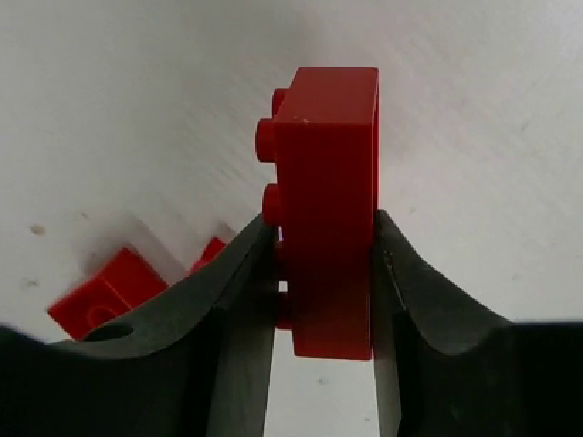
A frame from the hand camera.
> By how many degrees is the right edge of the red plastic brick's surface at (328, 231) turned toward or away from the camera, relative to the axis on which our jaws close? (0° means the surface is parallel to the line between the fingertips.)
6° toward the camera
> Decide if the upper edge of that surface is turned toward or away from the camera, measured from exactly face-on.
toward the camera
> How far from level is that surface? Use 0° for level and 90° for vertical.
7°
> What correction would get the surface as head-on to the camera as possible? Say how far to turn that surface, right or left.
turn it 9° right
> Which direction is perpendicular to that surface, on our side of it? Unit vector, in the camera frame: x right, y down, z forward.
[-0.18, 0.57, -0.80]
